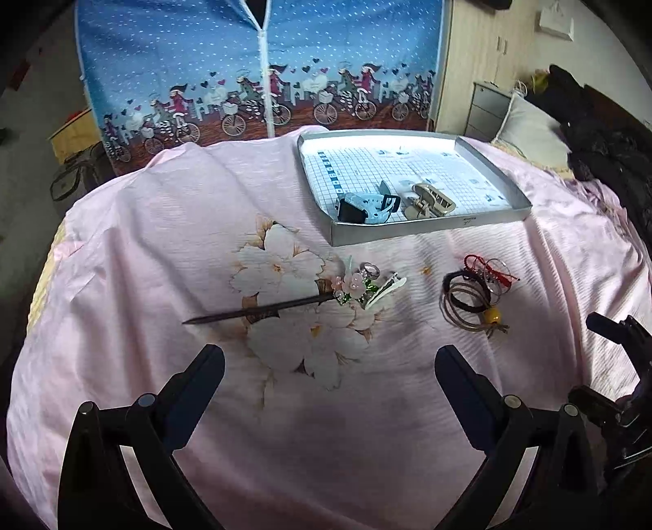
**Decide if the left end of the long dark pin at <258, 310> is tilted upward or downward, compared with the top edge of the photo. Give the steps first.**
Ends: left <182, 323>; right <333, 296>
Result: down

